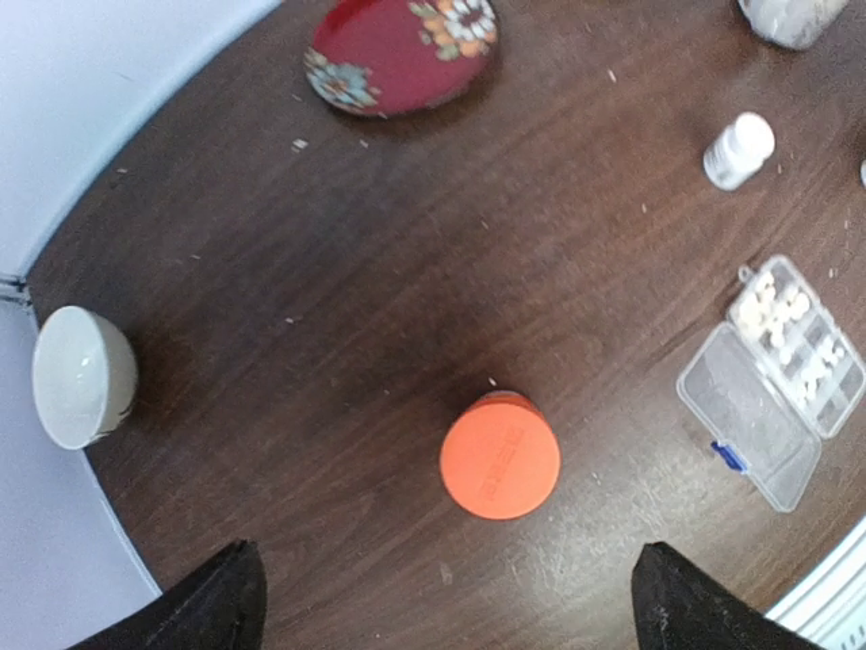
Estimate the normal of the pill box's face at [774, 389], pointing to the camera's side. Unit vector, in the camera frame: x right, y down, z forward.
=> [-0.19, -0.06, -0.98]
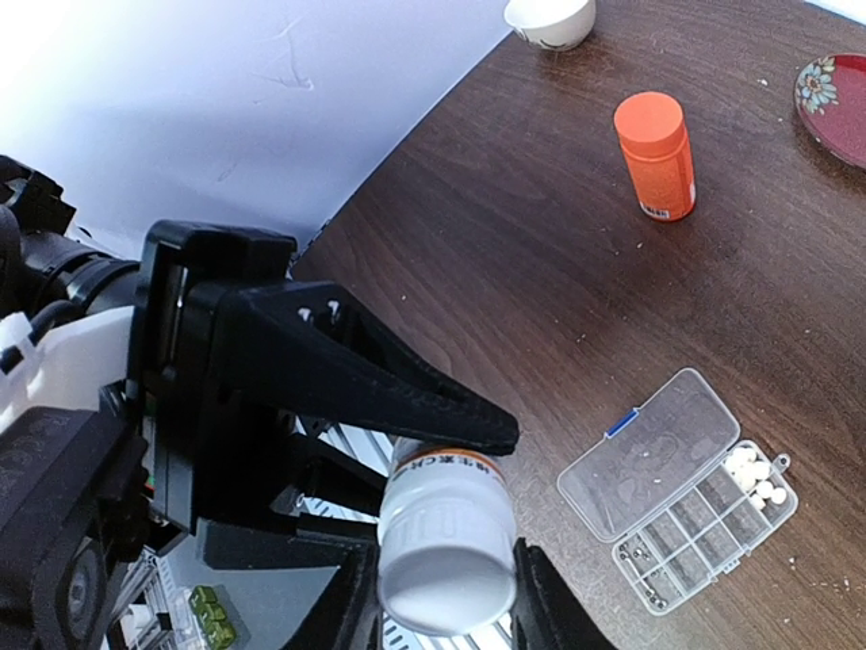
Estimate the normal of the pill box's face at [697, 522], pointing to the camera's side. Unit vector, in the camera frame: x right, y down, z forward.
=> [-0.55, -0.37, -0.75]
